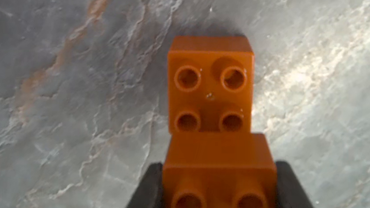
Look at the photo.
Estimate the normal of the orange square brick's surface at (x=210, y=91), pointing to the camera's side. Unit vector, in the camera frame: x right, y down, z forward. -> (-0.09, 0.38, -0.92)
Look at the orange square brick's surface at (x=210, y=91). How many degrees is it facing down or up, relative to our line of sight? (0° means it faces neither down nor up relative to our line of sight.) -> 20° down
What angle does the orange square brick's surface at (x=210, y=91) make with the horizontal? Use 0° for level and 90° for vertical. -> 6°
